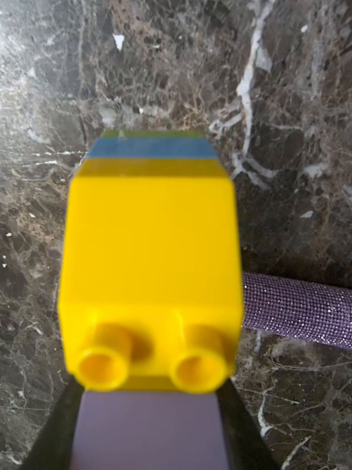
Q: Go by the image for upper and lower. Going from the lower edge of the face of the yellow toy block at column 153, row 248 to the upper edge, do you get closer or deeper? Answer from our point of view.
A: Deeper.
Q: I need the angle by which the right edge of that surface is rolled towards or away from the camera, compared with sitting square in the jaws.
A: 1 degree away from the camera.
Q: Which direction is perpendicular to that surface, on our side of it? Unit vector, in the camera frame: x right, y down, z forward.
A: (0.11, -0.23, -0.97)
